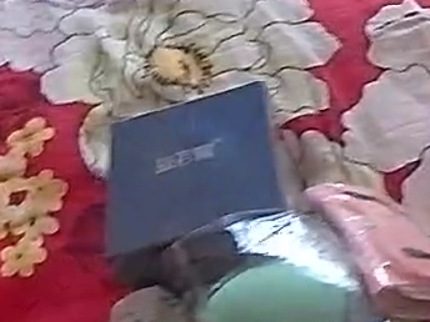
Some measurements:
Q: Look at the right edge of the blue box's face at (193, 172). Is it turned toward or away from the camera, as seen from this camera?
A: toward the camera
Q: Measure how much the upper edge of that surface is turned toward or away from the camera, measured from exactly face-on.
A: 40 degrees away from the camera
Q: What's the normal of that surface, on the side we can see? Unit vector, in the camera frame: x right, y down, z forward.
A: (-0.31, -0.62, -0.72)
